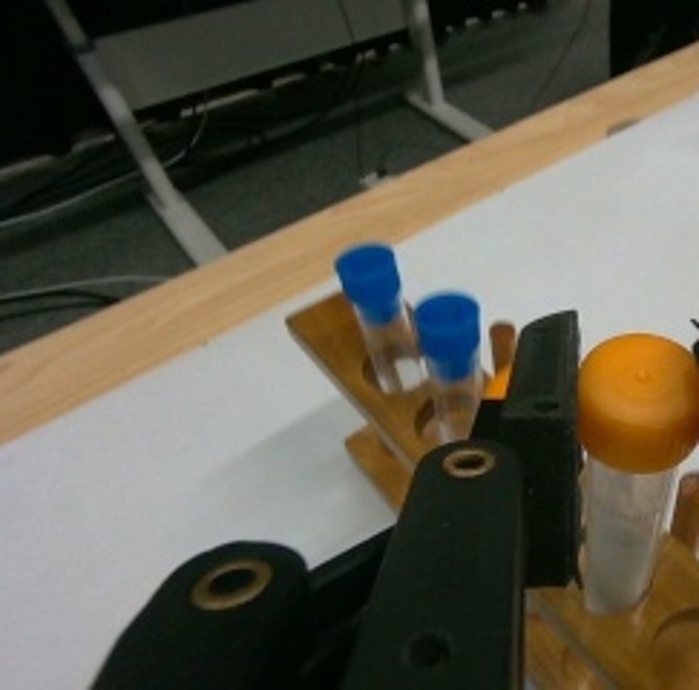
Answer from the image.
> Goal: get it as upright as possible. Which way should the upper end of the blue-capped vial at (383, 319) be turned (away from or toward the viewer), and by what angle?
Turn it toward the viewer by 7°
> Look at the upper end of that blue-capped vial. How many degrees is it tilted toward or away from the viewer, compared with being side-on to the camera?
Toward by 35°
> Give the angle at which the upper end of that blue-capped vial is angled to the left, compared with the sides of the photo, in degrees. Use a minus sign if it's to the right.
18
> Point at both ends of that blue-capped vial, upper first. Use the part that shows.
(359, 246) and (407, 391)
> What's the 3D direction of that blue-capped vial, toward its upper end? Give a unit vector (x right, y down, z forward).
(-0.28, -0.77, -0.58)
